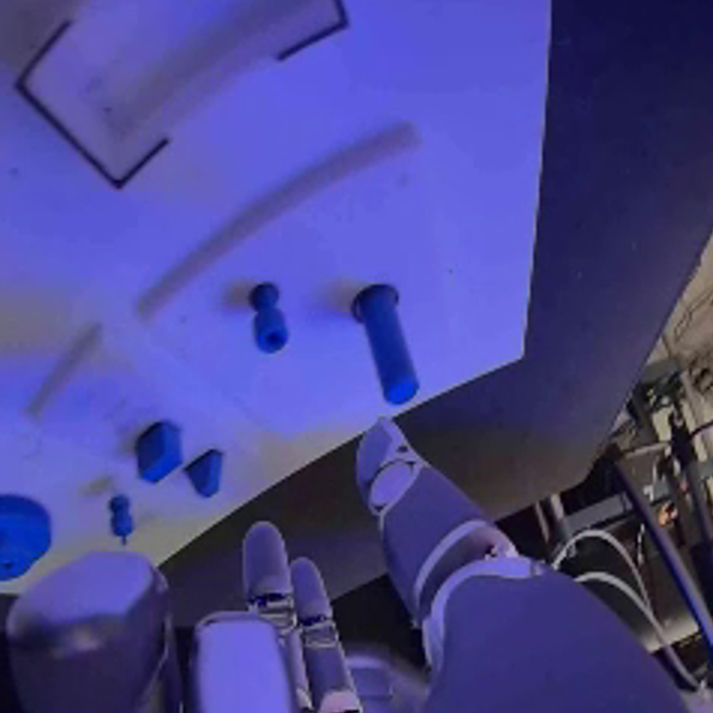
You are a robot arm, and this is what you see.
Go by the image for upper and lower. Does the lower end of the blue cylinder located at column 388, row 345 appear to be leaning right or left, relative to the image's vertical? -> right
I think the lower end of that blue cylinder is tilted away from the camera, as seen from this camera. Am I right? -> nope
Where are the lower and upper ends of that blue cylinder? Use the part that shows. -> column 405, row 403 and column 371, row 286
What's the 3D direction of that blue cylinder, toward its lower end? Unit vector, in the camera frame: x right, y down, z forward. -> x=0.26, y=0.80, z=-0.53
